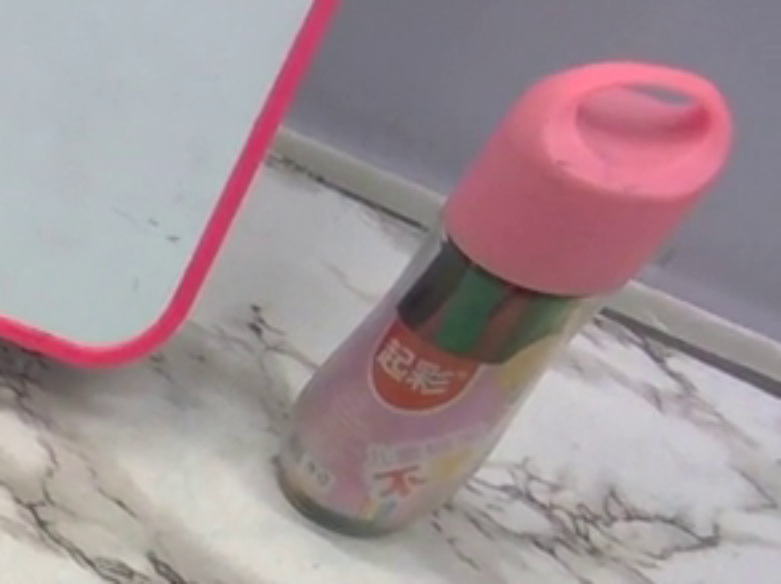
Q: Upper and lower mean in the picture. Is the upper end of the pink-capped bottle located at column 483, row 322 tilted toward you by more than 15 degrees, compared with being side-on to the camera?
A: yes
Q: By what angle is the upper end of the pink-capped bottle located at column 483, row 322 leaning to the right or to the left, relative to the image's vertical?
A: 39 degrees to the right
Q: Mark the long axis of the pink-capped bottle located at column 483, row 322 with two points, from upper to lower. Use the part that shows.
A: column 684, row 71 and column 323, row 525
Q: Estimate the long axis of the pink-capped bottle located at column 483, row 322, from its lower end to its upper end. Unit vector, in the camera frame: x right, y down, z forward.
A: (0.42, -0.74, -0.53)
